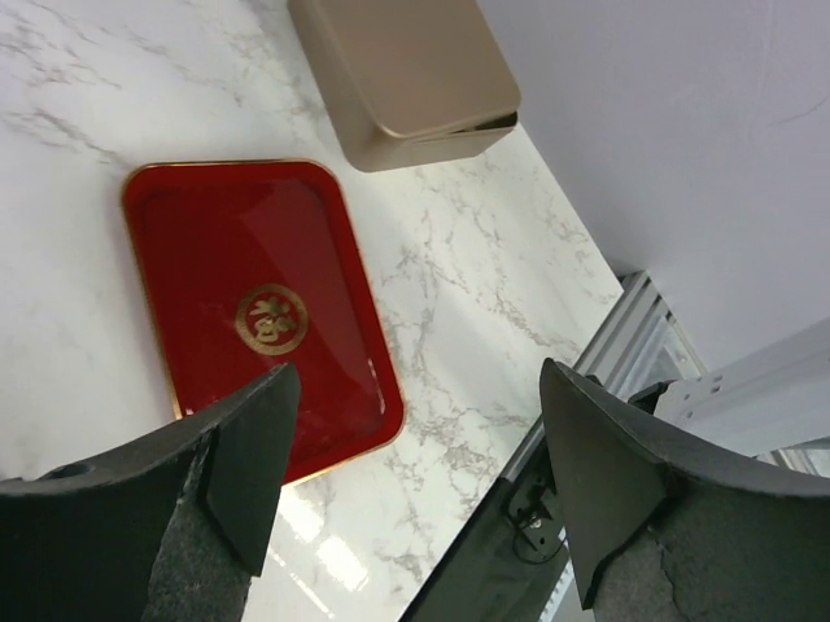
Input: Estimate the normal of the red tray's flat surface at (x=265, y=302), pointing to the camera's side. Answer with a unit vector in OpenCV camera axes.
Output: x=0.55, y=-0.22, z=-0.80
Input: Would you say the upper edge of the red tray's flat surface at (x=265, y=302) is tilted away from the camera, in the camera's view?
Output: Yep
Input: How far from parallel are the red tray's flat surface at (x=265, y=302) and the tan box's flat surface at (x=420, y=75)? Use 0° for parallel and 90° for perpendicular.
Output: 4°
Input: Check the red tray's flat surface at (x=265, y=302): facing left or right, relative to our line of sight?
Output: Right
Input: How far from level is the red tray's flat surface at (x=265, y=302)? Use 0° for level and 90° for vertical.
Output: 0°
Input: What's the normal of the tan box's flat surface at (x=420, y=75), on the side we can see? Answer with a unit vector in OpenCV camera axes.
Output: x=0.50, y=-0.23, z=-0.83
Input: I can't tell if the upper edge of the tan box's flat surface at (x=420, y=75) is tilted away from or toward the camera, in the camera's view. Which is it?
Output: Away from the camera
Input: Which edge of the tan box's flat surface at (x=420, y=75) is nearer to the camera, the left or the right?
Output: The left edge
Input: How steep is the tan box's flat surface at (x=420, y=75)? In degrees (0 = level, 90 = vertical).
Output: 3°
